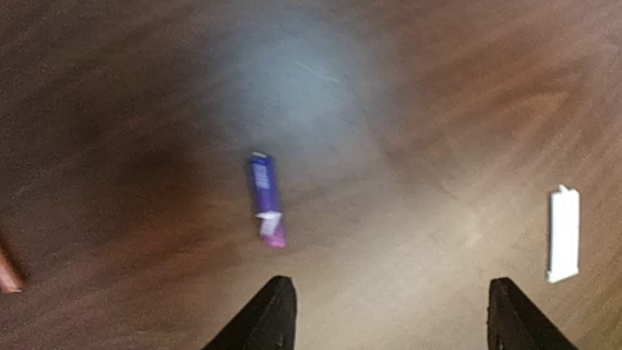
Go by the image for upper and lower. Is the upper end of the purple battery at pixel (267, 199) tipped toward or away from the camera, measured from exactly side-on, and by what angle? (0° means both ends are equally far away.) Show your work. Ends: upper (259, 151); lower (276, 247)
Axis, lower to upper (right, down, forward): (-0.17, -0.99, -0.02)
Result: 4 degrees toward
